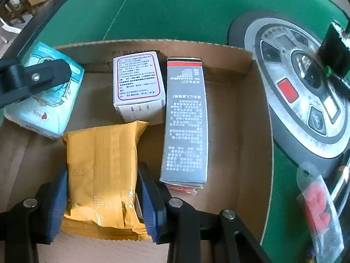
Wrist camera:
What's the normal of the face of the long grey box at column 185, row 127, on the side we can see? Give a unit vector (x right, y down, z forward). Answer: [0.01, -0.38, -0.92]
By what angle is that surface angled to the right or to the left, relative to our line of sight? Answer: 4° to the right
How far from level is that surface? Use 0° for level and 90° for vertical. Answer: 1°
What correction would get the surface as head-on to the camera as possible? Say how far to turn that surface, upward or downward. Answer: Turn it 24° downward
